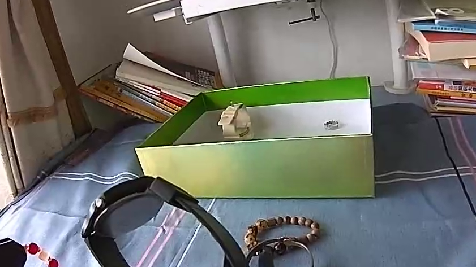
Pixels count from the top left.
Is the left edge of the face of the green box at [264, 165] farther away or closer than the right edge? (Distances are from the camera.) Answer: farther away
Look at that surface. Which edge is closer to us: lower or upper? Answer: upper
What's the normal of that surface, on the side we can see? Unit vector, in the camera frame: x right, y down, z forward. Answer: x=-0.31, y=0.44, z=-0.84
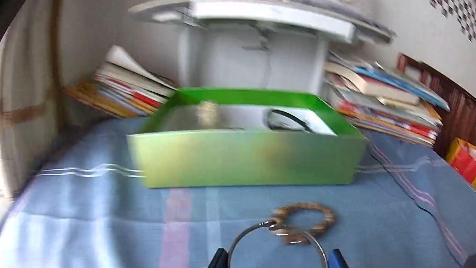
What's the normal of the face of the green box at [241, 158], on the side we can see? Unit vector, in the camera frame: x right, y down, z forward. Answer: x=0.03, y=0.44, z=-0.90
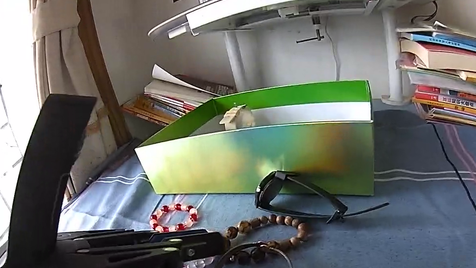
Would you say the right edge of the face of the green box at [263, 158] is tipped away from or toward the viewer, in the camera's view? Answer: toward
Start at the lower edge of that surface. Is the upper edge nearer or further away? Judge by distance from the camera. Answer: nearer
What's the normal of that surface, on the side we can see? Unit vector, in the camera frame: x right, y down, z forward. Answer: x=-0.41, y=0.40, z=-0.82
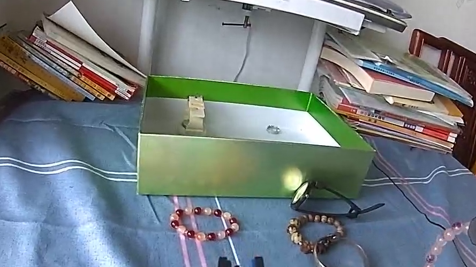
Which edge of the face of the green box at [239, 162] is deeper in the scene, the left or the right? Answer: right
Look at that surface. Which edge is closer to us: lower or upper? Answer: upper
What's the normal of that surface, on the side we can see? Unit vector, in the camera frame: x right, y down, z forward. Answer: x=0.20, y=0.46, z=-0.86
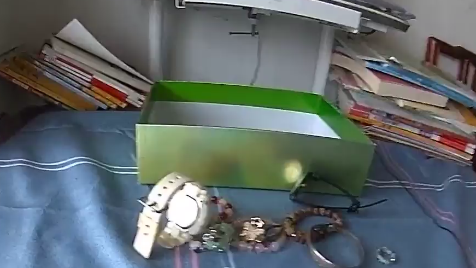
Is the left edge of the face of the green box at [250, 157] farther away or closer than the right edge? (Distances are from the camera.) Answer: closer
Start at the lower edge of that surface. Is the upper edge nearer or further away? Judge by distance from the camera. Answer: nearer
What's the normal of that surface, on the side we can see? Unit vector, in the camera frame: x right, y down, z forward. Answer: x=0.12, y=0.38, z=-0.91
